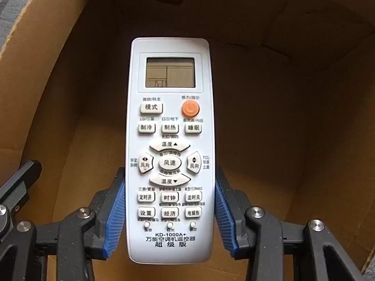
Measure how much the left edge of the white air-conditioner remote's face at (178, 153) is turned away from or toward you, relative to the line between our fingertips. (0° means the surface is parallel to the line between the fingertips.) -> 0 degrees
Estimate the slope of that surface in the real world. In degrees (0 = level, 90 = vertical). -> 8 degrees
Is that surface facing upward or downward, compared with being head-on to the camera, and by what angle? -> upward by 2 degrees
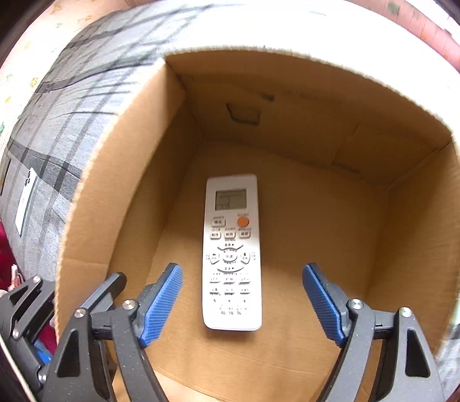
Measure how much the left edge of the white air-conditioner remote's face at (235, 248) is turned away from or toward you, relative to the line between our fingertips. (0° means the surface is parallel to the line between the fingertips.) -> away from me by 7 degrees
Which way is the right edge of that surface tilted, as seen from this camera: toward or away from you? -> toward me
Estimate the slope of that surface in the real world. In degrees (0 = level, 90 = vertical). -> 6 degrees
